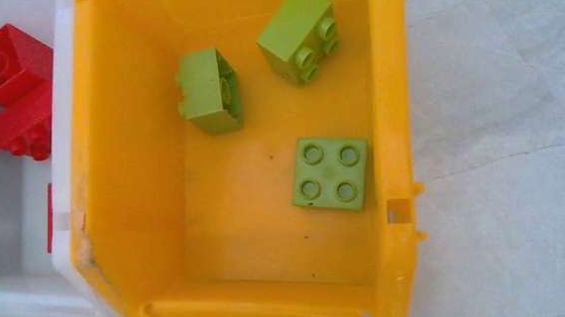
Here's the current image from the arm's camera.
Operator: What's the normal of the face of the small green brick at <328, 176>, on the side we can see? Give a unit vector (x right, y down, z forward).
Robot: [-0.21, -0.18, -0.96]
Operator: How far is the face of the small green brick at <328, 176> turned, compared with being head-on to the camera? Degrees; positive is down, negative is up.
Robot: -8
